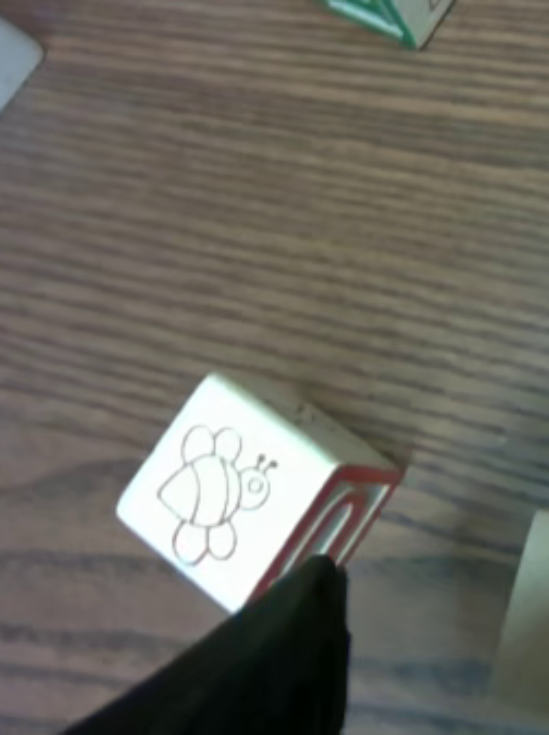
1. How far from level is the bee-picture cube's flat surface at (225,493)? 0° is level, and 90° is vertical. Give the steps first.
Normal (right, down, forward): x=-0.52, y=-0.18, z=-0.83
Up: x=-0.52, y=-0.19, z=-0.83
Result: 1 deg
